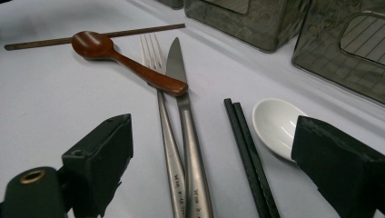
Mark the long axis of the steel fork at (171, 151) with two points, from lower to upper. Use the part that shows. (184, 217) and (159, 91)
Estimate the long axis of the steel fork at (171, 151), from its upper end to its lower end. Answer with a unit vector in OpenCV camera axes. [0.24, 0.73, -0.64]
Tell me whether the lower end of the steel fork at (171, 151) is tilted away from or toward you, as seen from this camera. toward
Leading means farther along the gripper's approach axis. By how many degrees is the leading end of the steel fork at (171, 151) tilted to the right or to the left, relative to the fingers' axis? 16° left
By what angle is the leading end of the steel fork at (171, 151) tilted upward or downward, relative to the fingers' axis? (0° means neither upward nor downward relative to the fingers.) 31° up
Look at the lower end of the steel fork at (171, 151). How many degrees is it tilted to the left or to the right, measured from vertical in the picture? 11° right
